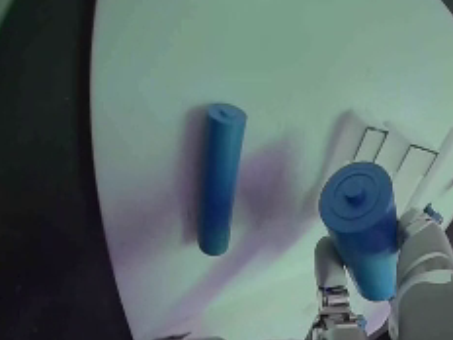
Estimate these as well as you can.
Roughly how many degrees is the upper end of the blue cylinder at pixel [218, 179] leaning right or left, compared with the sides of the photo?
right by 8°
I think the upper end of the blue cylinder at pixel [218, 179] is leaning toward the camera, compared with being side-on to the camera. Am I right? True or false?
true
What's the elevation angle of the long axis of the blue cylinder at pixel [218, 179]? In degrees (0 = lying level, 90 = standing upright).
3°
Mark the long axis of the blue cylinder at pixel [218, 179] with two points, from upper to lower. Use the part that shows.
[231, 104] and [211, 254]
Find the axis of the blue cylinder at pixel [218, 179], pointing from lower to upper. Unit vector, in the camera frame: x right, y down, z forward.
[0.15, -0.83, -0.54]
